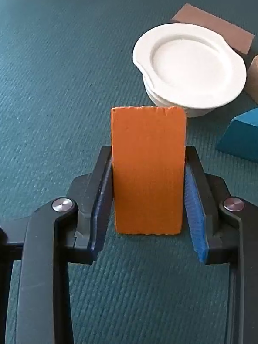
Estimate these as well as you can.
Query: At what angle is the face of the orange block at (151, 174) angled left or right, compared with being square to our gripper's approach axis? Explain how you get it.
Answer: Normal (right, down, forward): [-0.05, 0.38, -0.92]
Fingers: [0.07, -0.56, 0.83]
Result: 1° right
